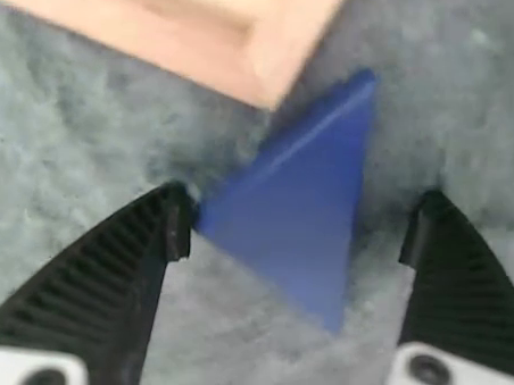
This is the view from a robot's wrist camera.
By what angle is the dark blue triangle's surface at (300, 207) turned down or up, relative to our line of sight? 40 degrees down
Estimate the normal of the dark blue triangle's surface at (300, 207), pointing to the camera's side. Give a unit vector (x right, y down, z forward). [-0.03, 0.63, -0.78]
